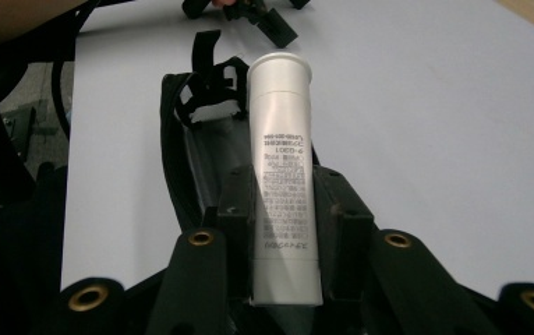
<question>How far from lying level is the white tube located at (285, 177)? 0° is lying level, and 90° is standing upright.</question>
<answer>11 degrees</answer>
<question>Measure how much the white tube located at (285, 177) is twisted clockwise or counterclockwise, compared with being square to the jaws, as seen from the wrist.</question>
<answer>1 degree counterclockwise</answer>
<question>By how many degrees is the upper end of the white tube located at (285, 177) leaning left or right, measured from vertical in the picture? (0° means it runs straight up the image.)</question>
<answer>3 degrees left</answer>
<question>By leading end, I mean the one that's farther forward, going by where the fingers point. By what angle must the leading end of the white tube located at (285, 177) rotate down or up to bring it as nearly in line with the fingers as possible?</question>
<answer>turn it 48 degrees down</answer>
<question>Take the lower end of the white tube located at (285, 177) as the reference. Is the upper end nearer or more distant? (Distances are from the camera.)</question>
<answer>more distant</answer>
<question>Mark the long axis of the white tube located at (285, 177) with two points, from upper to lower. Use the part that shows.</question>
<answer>(278, 53) and (293, 304)</answer>
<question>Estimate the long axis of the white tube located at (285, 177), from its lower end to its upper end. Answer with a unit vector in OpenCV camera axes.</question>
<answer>x=-0.03, y=-0.91, z=0.41</answer>
